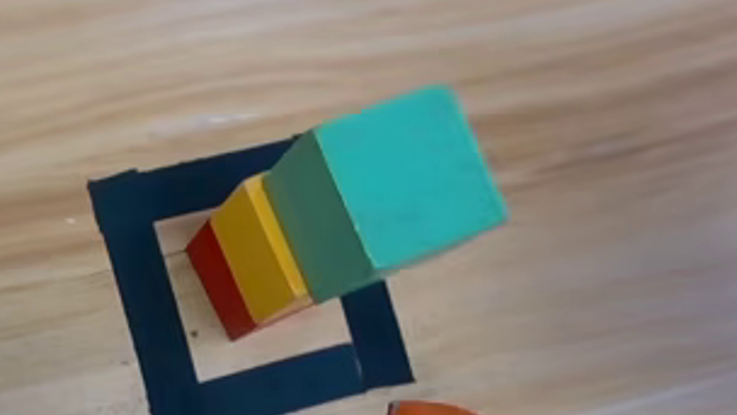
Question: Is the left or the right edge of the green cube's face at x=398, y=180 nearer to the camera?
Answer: Left

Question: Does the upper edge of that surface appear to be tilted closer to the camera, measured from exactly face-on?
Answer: No

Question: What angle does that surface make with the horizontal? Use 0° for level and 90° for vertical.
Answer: 3 degrees

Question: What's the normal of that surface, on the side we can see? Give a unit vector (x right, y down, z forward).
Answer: [0.38, -0.27, -0.88]

